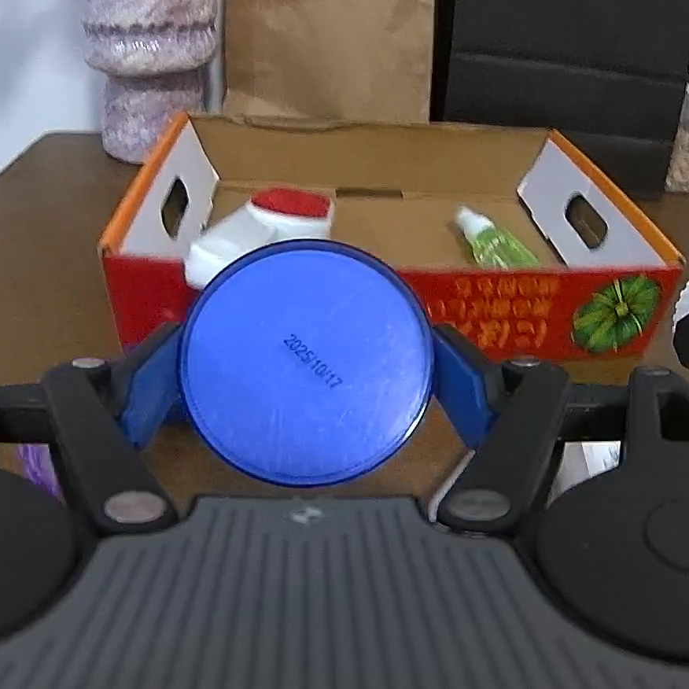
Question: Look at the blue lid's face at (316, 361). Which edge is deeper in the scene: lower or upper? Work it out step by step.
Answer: Normal (right, down, forward): [0.03, -0.23, -0.97]
Result: Upper.

